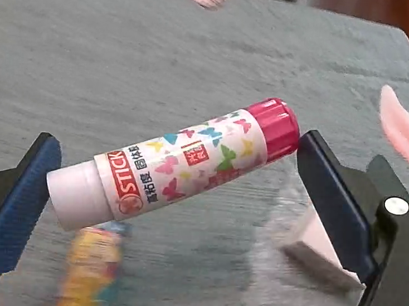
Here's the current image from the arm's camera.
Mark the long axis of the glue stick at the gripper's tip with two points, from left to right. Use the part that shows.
(51, 205) and (296, 119)
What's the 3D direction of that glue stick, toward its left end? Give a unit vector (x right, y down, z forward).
[-0.91, 0.34, -0.25]
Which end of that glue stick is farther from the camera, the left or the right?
Right.
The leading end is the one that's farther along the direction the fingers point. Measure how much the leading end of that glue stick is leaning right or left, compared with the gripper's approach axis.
Right by 71°.
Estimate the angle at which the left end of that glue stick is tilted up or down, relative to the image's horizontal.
Down by 19°.
